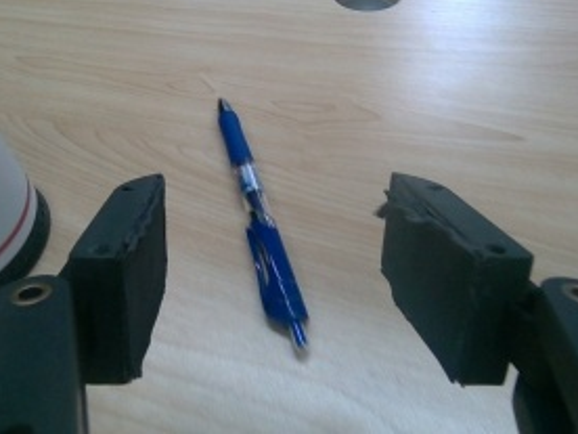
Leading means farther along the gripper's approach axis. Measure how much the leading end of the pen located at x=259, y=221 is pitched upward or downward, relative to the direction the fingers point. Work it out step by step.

Ends: upper x=222, y=98; lower x=298, y=350
Axis, lower to upper (right, down, forward): x=-0.28, y=-0.79, z=0.54
Fingers: x=-0.11, y=-0.38, z=0.92
Result: 32° up

